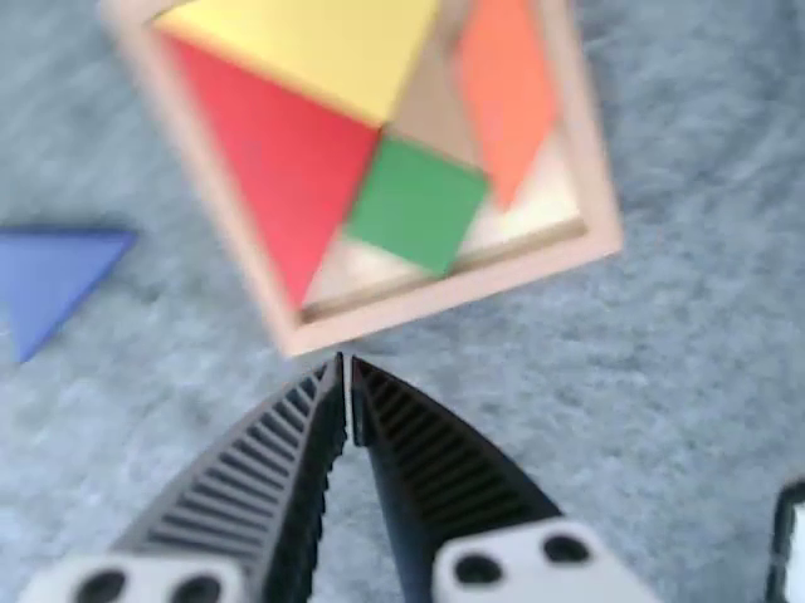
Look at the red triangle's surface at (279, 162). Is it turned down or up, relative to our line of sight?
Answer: down
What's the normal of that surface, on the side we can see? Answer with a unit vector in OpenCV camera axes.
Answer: (0.01, 0.45, -0.90)
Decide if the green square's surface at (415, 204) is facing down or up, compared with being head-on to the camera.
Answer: down
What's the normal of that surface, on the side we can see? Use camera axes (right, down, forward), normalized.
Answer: (0.04, 0.42, -0.91)
